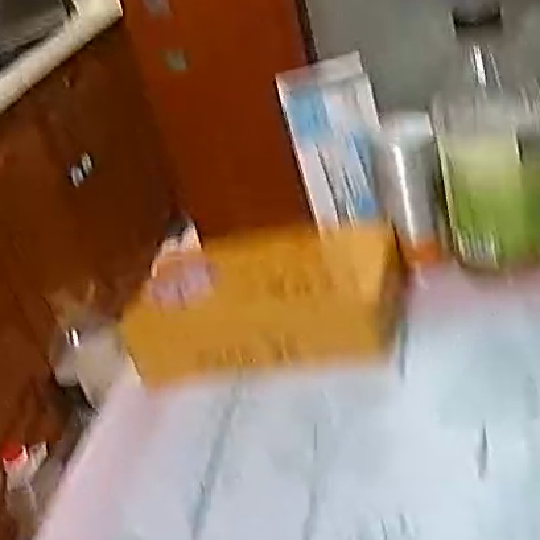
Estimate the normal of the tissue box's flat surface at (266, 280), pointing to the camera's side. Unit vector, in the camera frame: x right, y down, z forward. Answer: x=-0.27, y=-0.82, z=-0.51
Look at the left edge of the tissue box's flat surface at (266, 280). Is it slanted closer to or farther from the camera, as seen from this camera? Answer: farther from the camera
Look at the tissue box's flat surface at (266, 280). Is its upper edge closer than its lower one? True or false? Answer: false
